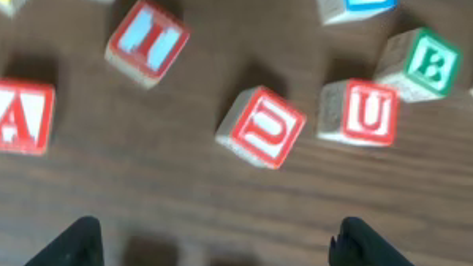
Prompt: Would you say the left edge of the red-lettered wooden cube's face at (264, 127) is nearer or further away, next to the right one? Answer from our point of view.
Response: Nearer

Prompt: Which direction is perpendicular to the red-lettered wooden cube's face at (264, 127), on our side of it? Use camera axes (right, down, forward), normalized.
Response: [0.29, -0.01, -0.96]

